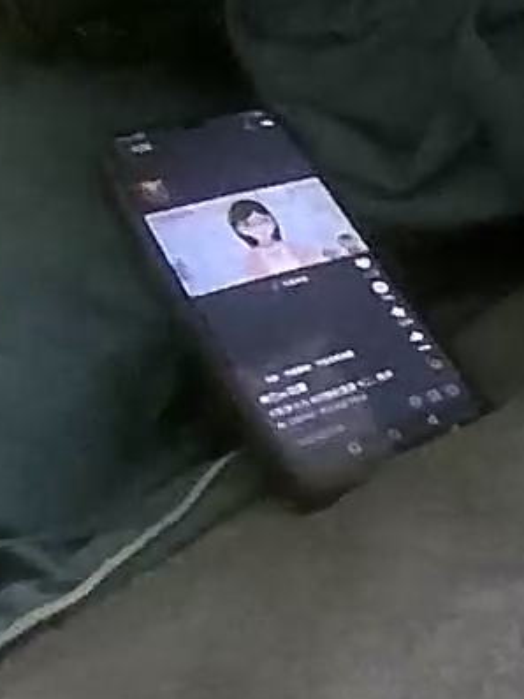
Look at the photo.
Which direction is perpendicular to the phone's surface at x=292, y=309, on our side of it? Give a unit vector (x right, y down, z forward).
x=0.17, y=-0.72, z=-0.67
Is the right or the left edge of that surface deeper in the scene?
right
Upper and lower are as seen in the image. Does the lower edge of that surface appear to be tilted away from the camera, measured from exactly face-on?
nope
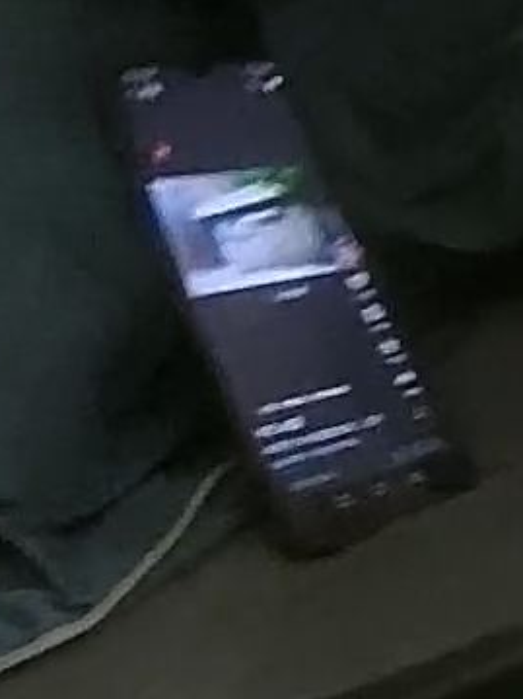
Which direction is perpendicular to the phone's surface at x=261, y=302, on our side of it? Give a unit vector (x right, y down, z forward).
x=0.37, y=-0.50, z=-0.78
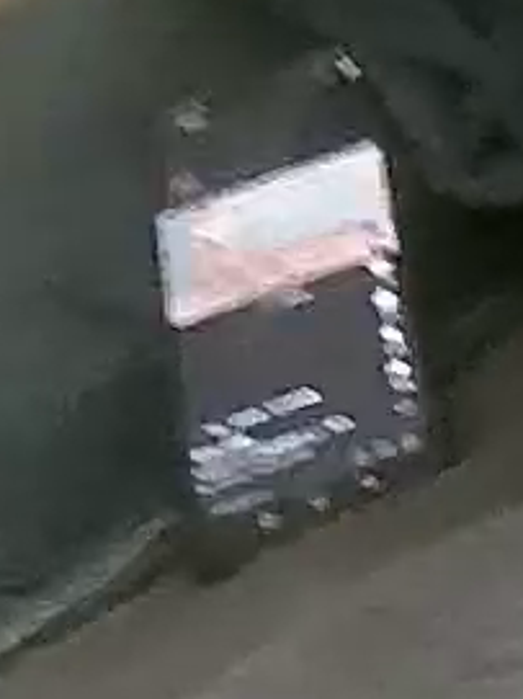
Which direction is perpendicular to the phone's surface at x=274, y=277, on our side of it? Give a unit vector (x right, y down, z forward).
x=-0.32, y=-0.54, z=-0.78
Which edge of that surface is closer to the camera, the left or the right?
right
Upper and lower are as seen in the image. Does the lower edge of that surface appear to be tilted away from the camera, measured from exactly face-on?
nope
